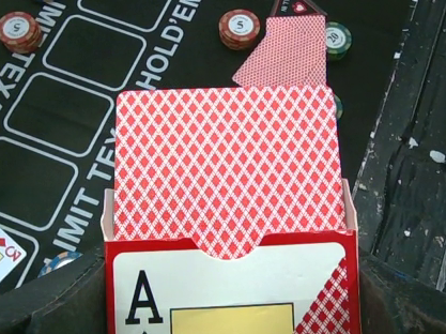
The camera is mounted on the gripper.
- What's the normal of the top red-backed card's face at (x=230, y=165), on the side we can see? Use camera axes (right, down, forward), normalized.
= (-0.02, -0.35, -0.94)
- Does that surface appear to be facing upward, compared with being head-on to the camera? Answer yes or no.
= yes
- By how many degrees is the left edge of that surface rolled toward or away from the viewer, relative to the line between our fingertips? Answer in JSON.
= {"direction": "none", "degrees": 0}
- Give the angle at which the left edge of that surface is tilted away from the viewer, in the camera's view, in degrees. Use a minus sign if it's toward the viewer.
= 0
